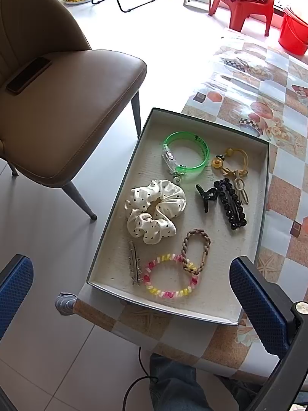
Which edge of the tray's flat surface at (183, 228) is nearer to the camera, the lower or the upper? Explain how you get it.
Normal (right, down, forward): x=0.04, y=-0.29, z=-0.95
Result: The lower edge

